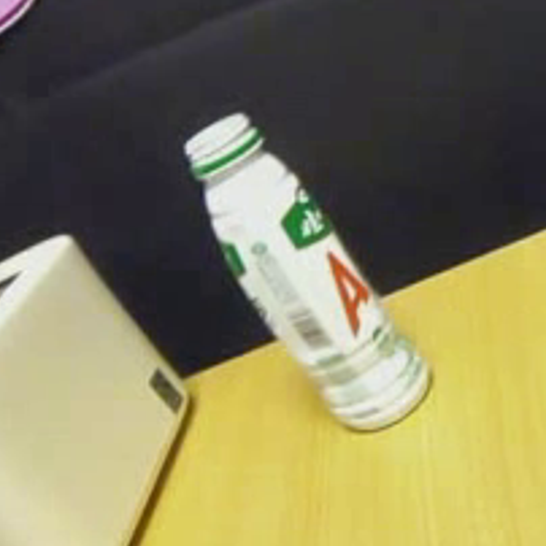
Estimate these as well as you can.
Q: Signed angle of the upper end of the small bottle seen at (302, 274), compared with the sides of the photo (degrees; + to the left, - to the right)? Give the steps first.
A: Ends: upper (214, 124); lower (401, 420)
Result: 32
